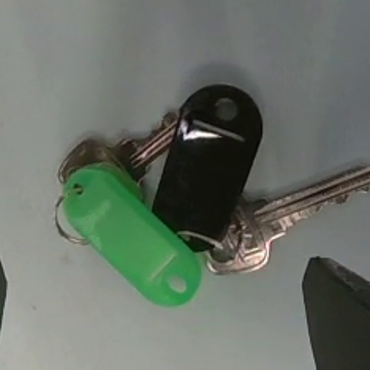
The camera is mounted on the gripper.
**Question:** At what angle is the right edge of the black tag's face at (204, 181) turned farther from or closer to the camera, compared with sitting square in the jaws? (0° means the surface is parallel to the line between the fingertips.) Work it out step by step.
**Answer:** Normal (right, down, forward): x=-0.30, y=0.32, z=-0.90
Line between the fingertips: x=1.00, y=-0.01, z=0.03
Result: Closer to the camera by 19°

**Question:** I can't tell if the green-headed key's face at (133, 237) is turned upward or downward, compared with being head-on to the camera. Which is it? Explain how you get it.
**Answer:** Normal (right, down, forward): x=-0.24, y=0.23, z=-0.94
Result: Downward

